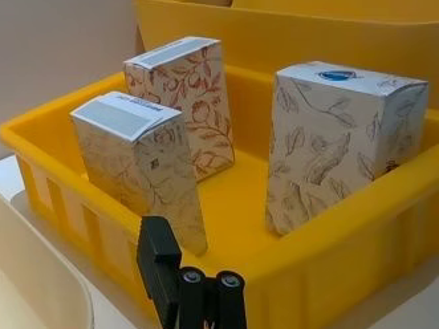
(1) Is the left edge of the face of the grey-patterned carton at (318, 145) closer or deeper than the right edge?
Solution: deeper
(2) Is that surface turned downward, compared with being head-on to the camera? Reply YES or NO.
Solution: YES
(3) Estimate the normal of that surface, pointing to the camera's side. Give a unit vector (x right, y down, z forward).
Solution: [-0.71, 0.34, -0.62]
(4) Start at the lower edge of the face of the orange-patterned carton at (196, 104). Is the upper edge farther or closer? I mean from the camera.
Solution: closer
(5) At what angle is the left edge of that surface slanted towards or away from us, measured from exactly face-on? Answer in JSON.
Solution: {"direction": "towards", "degrees": 41}
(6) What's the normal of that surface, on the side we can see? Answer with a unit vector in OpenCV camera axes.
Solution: [0.67, 0.29, -0.69]
